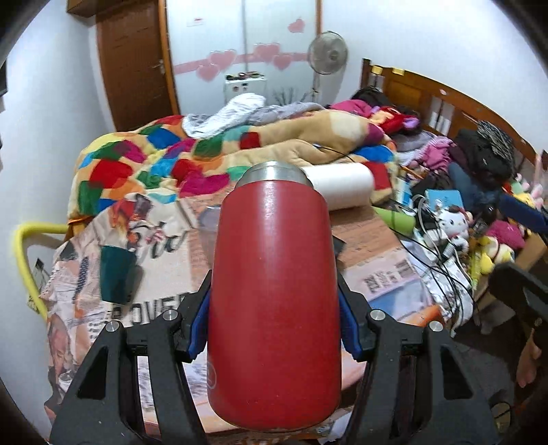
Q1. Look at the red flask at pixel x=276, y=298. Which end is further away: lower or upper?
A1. The upper end.

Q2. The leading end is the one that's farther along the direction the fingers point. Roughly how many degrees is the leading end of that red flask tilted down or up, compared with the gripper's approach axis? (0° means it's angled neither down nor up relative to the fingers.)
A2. 45 deg up.

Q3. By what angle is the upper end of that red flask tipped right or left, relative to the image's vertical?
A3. 2 deg right.

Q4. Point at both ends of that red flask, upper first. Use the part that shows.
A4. x=280, y=161 and x=271, y=431

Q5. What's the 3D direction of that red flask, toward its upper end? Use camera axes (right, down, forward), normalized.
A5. (0.04, -0.88, 0.48)

